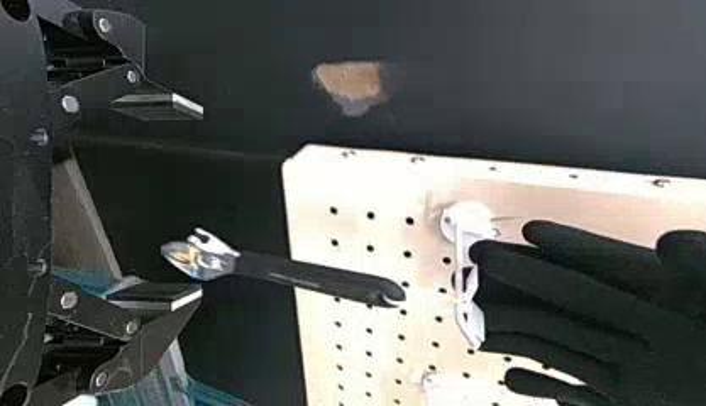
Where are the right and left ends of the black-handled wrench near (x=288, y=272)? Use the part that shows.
(x=405, y=296) and (x=161, y=246)
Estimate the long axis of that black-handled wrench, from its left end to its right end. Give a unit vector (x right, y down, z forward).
(0.95, 0.14, -0.27)
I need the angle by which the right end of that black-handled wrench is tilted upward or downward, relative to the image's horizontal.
12 degrees down.
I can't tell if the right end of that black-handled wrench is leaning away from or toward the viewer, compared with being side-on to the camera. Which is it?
Toward.
